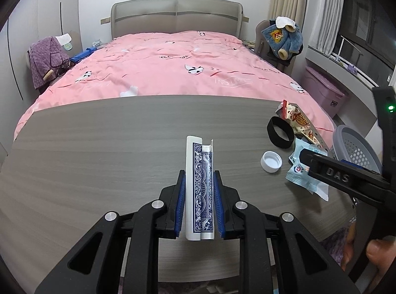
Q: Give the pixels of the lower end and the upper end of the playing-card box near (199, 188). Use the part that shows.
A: (200, 240) and (199, 135)
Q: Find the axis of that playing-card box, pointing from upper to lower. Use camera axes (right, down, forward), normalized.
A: [0.01, 0.86, -0.51]
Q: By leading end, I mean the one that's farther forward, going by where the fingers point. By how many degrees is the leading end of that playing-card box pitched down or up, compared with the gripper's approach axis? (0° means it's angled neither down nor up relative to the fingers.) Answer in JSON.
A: {"direction": "up", "degrees": 42}
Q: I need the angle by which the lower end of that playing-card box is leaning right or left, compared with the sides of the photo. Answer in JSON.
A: {"direction": "right", "degrees": 1}
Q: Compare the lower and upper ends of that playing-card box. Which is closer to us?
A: Lower
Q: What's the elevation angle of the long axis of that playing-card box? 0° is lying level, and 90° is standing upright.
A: 10 deg
